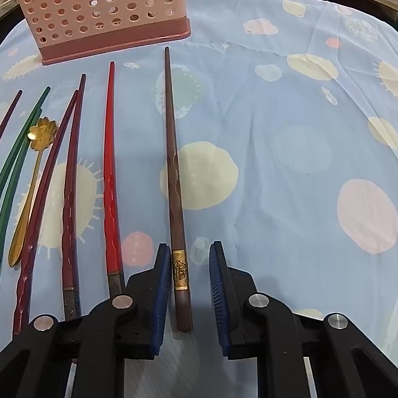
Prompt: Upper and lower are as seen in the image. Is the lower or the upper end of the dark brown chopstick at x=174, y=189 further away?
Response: Upper

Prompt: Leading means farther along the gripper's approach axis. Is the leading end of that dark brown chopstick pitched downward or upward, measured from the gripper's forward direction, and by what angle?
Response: Up by 43 deg

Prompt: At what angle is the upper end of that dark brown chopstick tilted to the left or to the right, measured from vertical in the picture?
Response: Left by 4 deg

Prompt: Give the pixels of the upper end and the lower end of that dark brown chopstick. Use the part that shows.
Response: x=166, y=47 and x=185, y=332

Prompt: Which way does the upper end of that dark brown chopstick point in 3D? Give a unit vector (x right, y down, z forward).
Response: x=-0.11, y=-0.86, z=0.49

